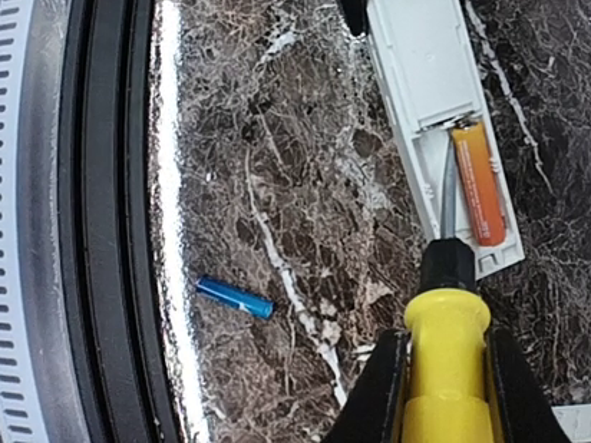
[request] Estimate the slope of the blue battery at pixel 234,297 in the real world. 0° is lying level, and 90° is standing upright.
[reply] 1°
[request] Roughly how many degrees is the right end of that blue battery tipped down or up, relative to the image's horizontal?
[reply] down by 22°
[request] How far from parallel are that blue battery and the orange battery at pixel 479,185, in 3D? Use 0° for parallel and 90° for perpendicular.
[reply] 55°
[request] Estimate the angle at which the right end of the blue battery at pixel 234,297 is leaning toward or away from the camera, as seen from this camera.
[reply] toward by 6°
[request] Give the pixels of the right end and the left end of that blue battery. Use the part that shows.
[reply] 272,311 and 197,281
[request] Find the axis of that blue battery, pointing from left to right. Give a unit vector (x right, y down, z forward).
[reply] x=0.94, y=0.35, z=-0.03
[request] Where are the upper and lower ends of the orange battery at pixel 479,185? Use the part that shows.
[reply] 466,125 and 493,246
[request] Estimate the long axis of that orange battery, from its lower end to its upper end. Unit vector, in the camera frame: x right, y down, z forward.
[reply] x=-0.30, y=-0.90, z=-0.32
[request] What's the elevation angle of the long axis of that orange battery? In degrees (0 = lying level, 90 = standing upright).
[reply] 20°
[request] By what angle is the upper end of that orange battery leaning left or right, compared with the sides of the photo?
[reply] left by 13°
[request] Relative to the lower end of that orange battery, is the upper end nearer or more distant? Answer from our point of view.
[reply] nearer
